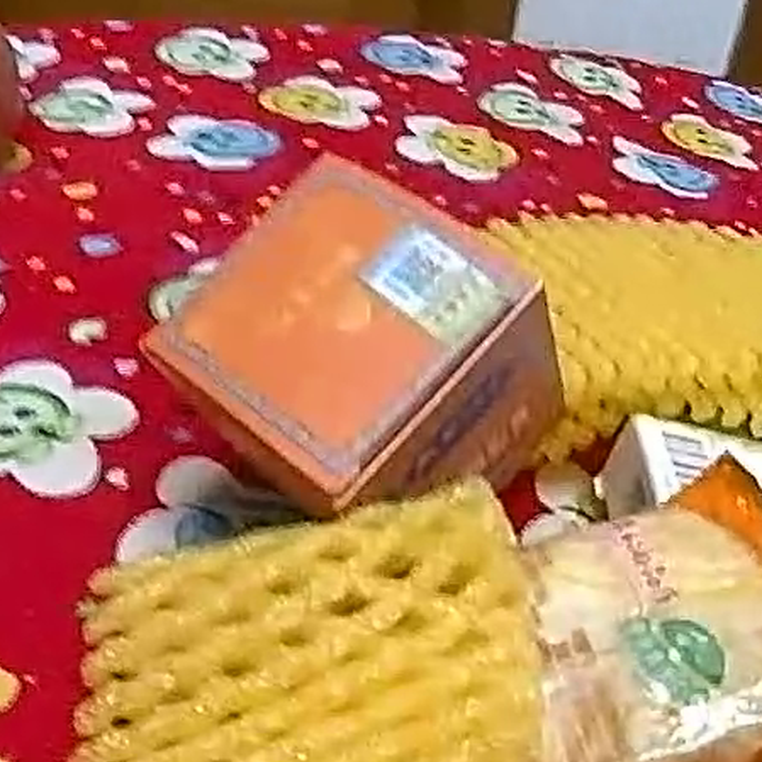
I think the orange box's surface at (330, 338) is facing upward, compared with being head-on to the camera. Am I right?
Yes
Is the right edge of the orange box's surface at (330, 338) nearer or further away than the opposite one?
Nearer
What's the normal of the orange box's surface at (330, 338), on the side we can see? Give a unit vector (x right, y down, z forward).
x=-0.19, y=-0.43, z=-0.88
